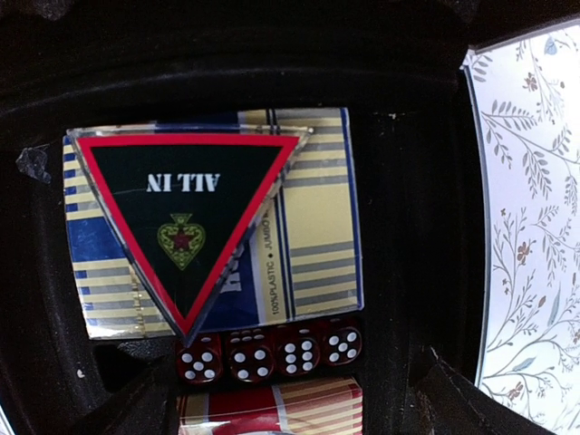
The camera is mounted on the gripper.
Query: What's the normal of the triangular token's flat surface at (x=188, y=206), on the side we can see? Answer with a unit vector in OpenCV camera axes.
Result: (0.19, 0.03, -0.98)
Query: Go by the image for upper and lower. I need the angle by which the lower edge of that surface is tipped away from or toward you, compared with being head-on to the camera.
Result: 0°
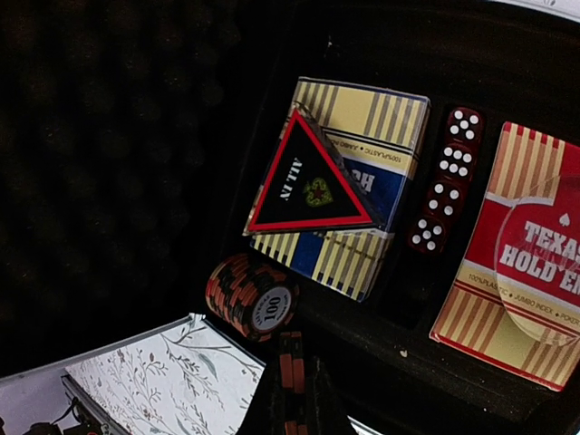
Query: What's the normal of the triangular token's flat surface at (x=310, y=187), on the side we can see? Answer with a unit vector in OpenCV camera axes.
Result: (-0.54, -0.02, -0.84)
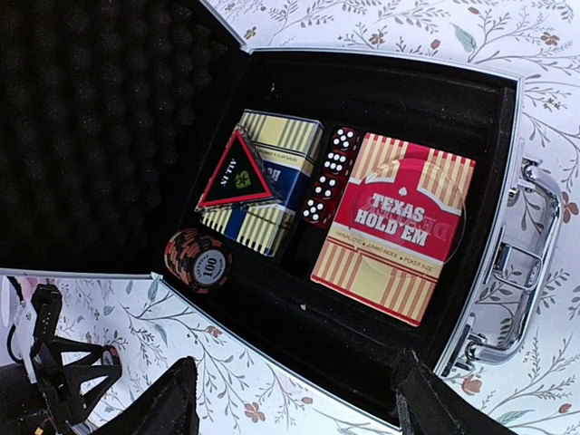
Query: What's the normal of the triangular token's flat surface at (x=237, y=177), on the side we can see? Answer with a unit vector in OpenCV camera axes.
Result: (-0.47, -0.20, -0.86)
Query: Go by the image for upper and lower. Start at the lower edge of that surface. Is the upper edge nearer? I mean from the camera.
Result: No
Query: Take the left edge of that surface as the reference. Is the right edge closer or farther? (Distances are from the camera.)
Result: Closer
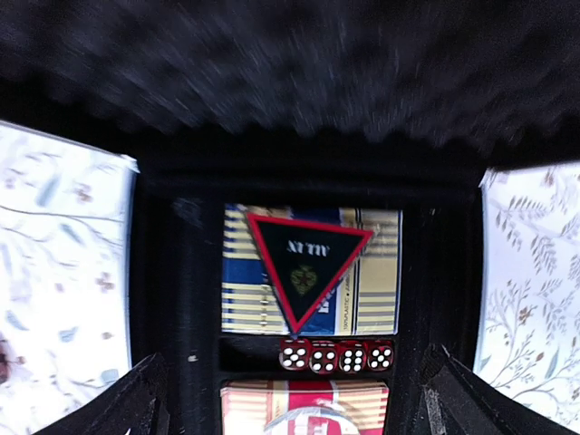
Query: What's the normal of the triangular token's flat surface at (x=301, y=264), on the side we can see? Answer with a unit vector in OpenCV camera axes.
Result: (0.03, -0.10, -0.99)
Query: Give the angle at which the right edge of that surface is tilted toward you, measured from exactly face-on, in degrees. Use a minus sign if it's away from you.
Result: -4
